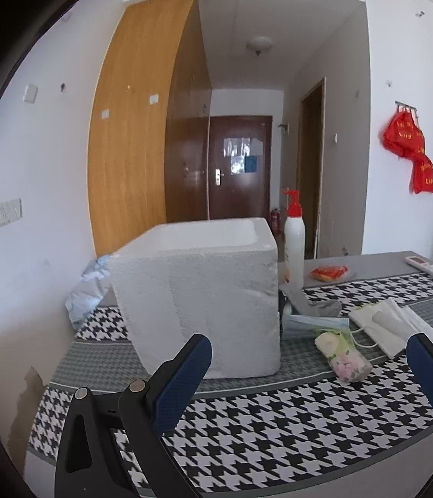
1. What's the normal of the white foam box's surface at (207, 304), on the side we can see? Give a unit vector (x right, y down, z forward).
x=-0.11, y=0.28, z=-0.95
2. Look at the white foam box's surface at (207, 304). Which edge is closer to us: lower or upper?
upper
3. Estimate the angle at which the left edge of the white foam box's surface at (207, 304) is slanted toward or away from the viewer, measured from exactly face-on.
away by 8 degrees
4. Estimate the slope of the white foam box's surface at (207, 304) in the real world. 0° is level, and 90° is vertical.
90 degrees
